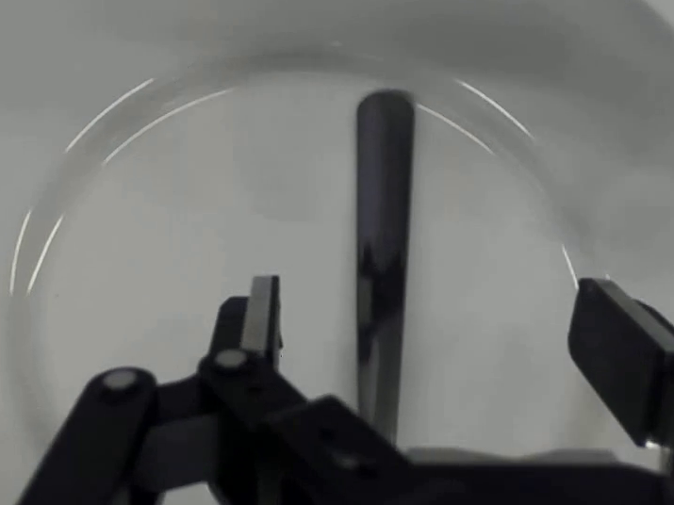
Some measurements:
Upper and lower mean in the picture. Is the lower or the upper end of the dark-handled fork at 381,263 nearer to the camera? The upper end
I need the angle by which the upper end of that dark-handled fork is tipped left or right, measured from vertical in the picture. Right by 1 degree
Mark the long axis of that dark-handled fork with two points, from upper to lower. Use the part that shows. 384,90 and 378,440
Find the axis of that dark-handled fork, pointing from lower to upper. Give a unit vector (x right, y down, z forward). [0.00, -0.97, -0.24]
